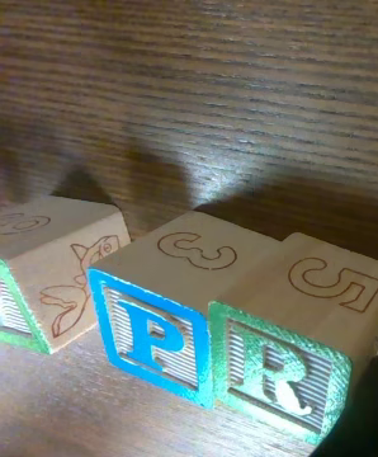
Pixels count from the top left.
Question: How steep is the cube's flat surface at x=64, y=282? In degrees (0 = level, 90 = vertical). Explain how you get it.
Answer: Normal (right, down, forward): (0.71, 0.15, -0.69)
Up: (-0.66, 0.42, -0.62)
Result: 89 degrees.

